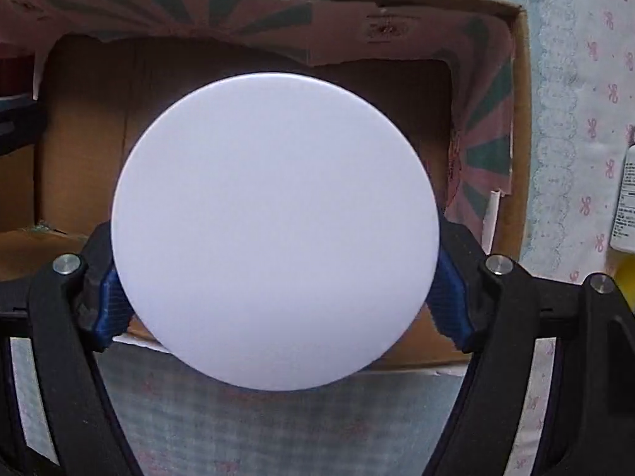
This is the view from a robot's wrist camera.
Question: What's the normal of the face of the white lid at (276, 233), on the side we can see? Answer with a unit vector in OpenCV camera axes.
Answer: (0.08, 0.17, -0.98)

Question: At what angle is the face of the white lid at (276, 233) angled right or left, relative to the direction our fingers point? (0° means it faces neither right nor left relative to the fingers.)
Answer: left by 2°

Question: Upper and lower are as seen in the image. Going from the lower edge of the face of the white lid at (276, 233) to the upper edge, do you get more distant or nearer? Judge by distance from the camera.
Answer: nearer

